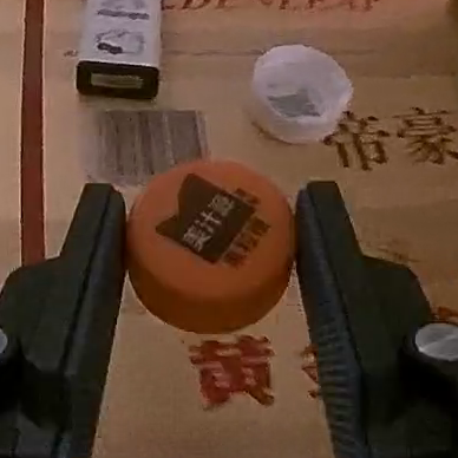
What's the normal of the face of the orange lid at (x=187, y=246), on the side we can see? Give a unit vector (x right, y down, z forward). x=0.09, y=-0.52, z=-0.85
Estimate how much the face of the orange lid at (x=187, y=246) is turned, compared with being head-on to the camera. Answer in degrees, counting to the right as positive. 3
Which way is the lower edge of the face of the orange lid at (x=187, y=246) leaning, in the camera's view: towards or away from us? towards us
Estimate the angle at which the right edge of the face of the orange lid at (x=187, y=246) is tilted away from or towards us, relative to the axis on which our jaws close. 3 deg away from us
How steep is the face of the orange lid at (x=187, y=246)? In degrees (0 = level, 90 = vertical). 6 deg
